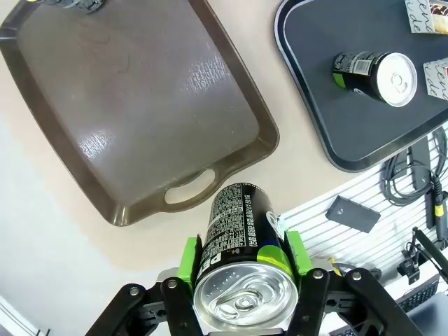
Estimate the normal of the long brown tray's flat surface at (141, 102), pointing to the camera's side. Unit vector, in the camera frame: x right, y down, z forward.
(0.00, 0.41, -0.91)

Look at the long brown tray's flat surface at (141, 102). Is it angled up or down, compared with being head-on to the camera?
down

